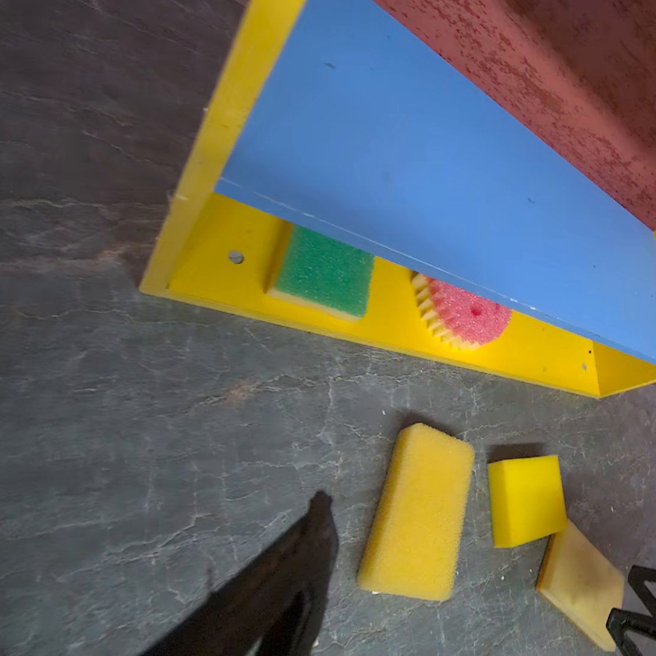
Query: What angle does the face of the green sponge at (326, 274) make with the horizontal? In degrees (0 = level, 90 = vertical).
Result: 1°
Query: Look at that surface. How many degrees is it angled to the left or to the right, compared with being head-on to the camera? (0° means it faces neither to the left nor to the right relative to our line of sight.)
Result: To the right by 23°
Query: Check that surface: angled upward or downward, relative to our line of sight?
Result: Upward
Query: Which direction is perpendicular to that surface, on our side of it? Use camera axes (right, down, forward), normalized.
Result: (0.36, -0.29, -0.88)
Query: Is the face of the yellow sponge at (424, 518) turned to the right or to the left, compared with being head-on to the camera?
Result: To the right
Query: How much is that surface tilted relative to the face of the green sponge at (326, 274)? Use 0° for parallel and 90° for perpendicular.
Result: 2°
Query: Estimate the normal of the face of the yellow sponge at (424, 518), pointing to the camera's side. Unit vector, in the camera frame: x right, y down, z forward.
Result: (0.35, -0.32, -0.88)
